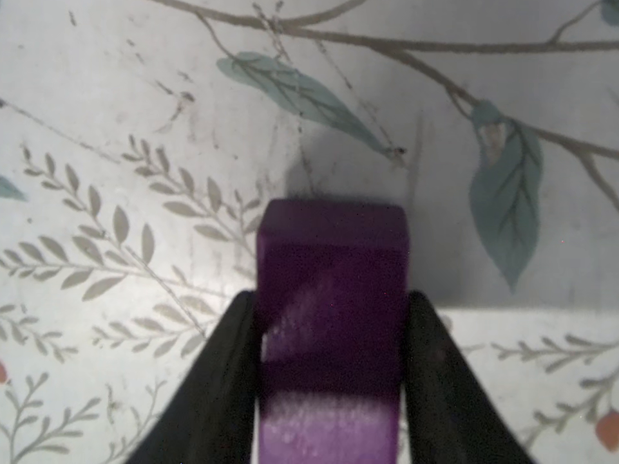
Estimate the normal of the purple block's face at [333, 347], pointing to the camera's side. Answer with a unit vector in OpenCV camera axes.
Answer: [-0.10, 0.47, -0.88]
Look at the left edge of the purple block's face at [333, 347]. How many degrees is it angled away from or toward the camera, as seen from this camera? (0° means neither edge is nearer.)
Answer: 4 degrees away
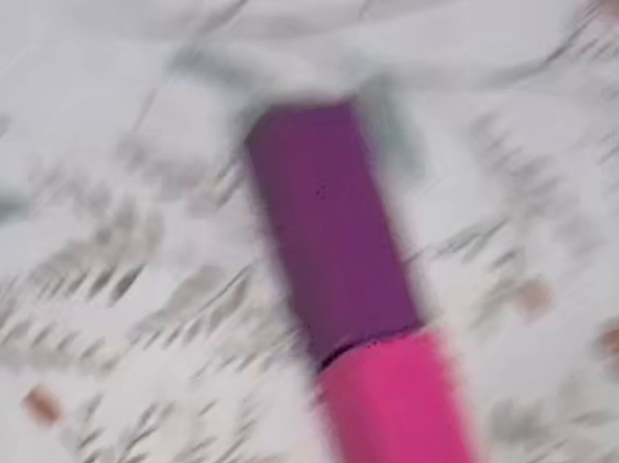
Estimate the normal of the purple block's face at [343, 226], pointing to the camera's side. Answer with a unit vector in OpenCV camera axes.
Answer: [0.49, -0.53, -0.69]
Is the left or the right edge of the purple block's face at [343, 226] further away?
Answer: Right
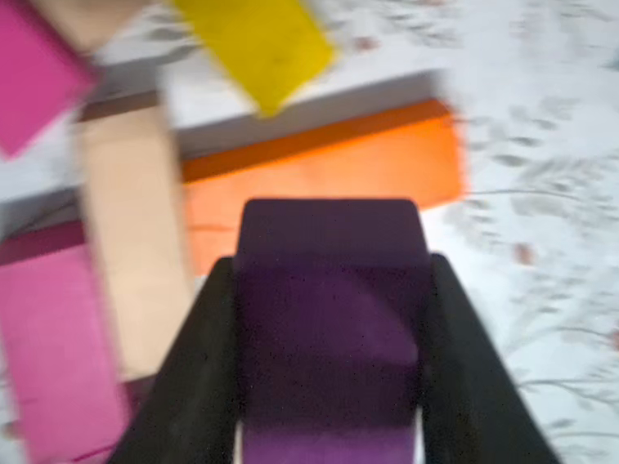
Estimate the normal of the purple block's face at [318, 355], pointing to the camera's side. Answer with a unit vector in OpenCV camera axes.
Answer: [0.03, 0.57, -0.82]
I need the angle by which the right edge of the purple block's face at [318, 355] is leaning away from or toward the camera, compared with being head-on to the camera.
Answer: 3 degrees away
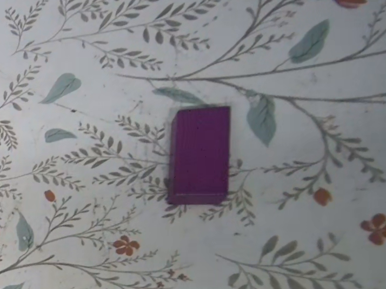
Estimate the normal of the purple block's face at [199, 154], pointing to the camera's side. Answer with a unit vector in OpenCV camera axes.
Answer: [0.22, -0.52, -0.83]
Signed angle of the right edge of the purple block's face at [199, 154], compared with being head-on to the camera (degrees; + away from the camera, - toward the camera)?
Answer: 16
